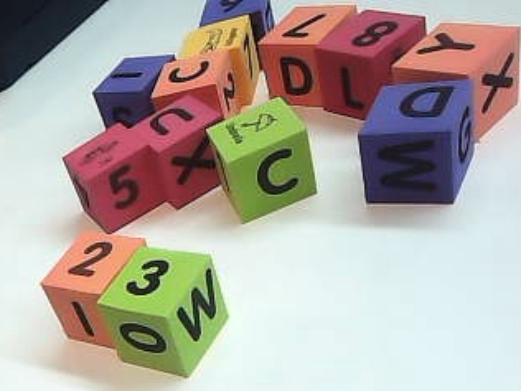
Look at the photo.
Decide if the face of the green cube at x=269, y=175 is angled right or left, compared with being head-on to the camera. right
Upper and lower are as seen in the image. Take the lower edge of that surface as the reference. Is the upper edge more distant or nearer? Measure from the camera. nearer
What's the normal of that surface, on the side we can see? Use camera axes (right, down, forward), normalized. (0.30, 0.51, -0.81)
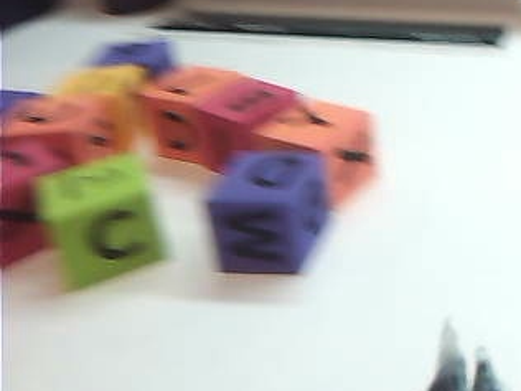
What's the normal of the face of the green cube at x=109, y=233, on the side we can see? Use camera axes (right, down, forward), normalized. (0.27, 0.50, -0.82)
